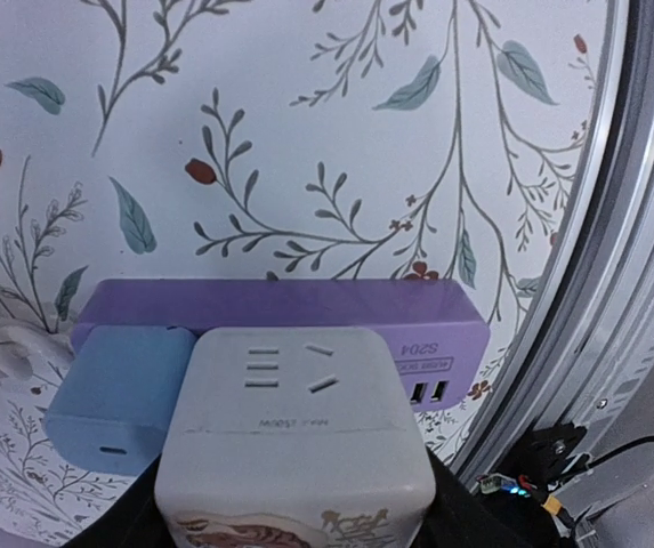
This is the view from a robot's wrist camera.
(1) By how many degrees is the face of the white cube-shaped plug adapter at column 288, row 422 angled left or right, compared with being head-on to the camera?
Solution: 0°
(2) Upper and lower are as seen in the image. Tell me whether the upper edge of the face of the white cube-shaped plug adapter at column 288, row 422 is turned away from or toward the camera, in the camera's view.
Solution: away
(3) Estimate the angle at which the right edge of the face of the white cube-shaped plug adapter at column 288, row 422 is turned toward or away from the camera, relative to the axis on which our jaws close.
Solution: away by 1°
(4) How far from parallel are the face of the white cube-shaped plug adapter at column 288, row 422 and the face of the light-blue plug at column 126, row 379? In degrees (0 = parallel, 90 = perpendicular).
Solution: 7°
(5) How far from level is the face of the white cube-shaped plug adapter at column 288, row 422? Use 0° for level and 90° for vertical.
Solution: 84°
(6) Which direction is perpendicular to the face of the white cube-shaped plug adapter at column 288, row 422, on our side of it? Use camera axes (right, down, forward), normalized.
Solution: x=0.05, y=-0.91, z=-0.41
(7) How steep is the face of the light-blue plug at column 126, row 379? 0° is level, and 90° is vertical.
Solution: 89°
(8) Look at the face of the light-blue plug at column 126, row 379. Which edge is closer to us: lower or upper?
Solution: lower
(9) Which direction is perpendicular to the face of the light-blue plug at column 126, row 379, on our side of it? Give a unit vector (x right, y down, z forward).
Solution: x=0.05, y=-0.85, z=-0.52
